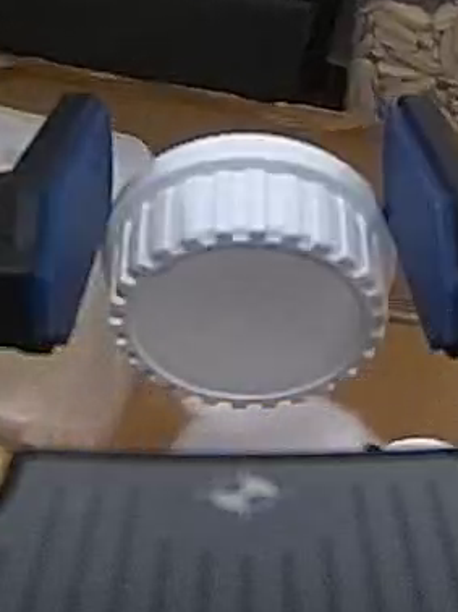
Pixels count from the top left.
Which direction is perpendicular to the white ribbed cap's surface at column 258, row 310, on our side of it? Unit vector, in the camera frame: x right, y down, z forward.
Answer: (-0.03, 0.62, -0.78)
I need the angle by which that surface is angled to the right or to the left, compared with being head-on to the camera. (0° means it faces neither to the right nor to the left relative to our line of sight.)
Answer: 1° left
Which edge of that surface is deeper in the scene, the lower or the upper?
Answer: Lower
